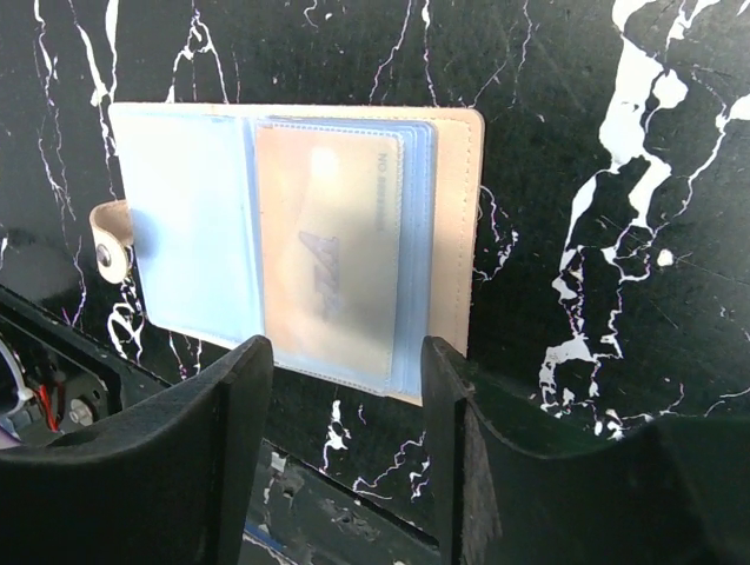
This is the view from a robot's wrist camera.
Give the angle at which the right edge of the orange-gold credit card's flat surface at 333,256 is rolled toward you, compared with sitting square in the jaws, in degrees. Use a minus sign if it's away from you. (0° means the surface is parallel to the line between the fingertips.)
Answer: 26
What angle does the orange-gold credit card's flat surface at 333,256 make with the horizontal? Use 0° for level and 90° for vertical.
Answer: 3°
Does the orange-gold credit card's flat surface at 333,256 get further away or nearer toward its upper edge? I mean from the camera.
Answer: nearer
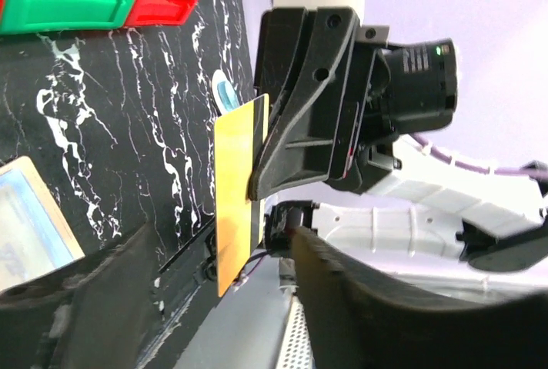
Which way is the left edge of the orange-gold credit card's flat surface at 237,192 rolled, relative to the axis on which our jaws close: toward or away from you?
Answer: toward
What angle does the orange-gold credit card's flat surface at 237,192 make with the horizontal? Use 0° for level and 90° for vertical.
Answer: 12°
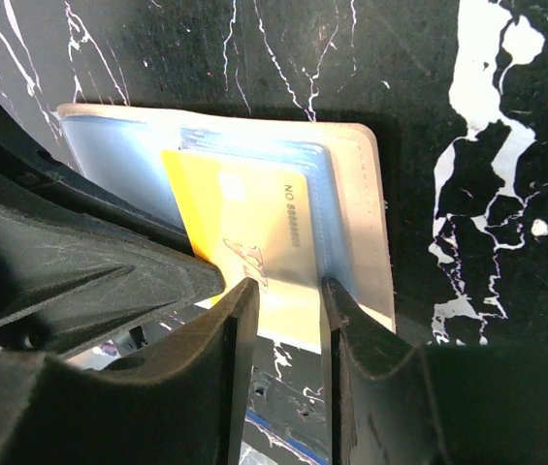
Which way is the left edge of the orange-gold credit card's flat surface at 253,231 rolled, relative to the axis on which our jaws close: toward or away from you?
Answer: away
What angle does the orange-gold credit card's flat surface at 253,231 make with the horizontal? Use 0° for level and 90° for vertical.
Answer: 6°
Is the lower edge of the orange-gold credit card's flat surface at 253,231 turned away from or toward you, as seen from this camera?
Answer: away
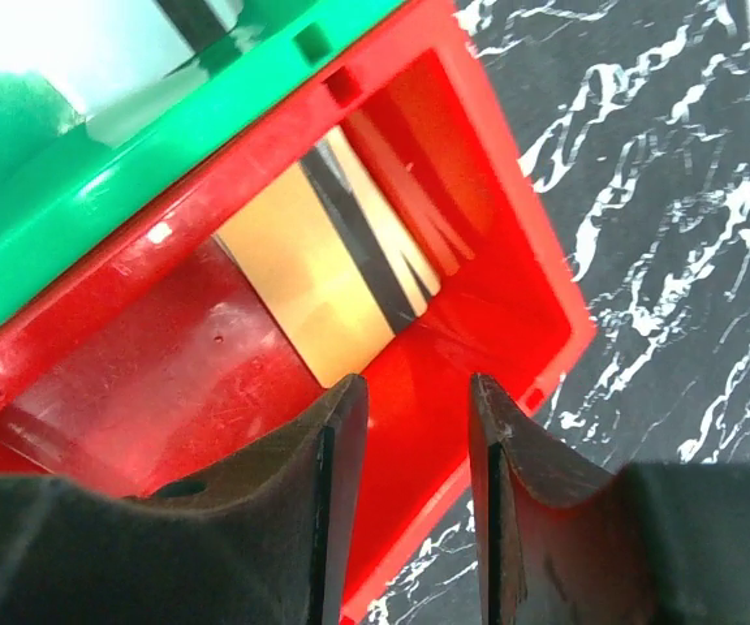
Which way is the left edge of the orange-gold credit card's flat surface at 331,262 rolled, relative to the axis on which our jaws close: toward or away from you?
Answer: toward
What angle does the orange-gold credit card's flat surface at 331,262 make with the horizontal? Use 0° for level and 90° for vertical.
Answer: 2°
